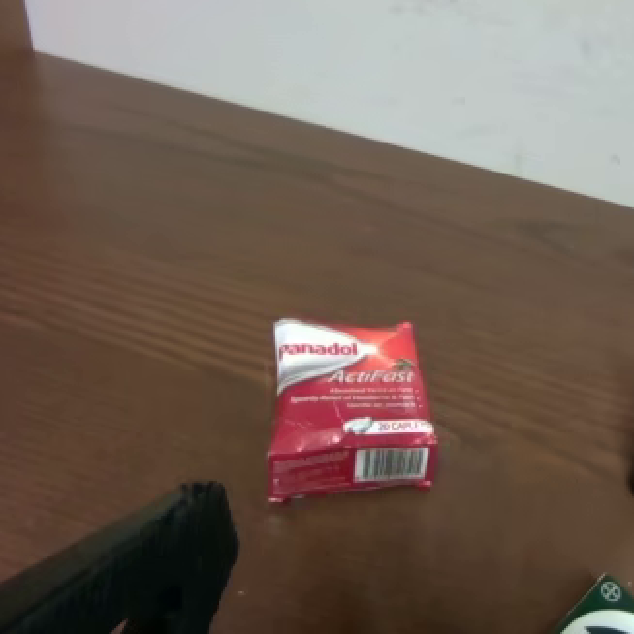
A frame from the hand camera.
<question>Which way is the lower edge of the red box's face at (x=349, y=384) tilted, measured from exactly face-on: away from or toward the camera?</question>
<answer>Toward</answer>
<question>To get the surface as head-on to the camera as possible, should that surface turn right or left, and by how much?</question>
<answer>Turn it left by 6 degrees</answer>
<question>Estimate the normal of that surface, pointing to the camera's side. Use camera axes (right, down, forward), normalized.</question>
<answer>x=0.05, y=-0.78, z=-0.62</answer>
